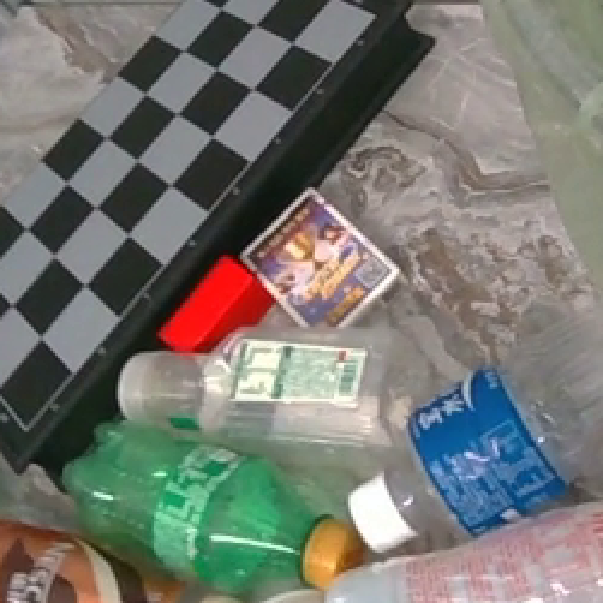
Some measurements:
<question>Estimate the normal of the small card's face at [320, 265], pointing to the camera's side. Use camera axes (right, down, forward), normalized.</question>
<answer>(-0.45, -0.41, -0.80)</answer>
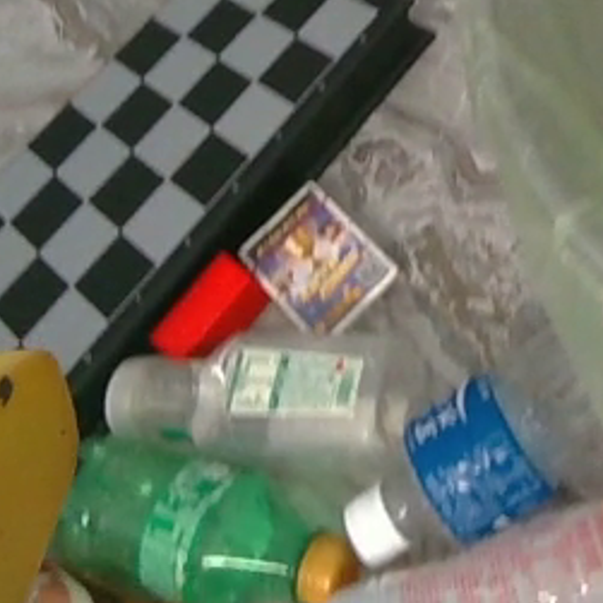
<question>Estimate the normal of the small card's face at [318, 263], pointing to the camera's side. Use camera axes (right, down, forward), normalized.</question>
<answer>(-0.44, -0.35, -0.82)</answer>
